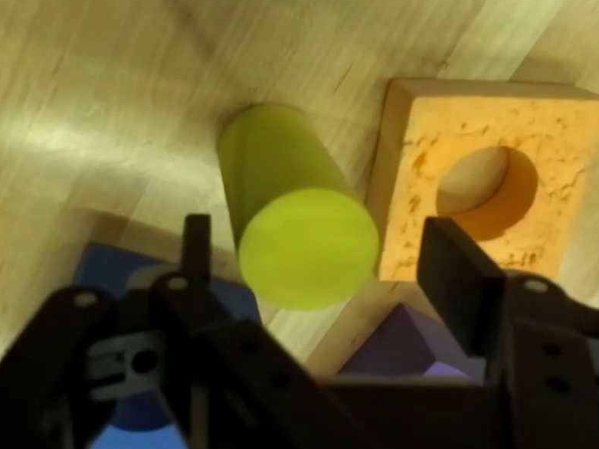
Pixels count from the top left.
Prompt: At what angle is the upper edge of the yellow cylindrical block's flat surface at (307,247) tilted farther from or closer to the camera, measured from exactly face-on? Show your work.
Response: Normal (right, down, forward): x=0.20, y=0.46, z=-0.87
Result: 30 degrees closer to the camera

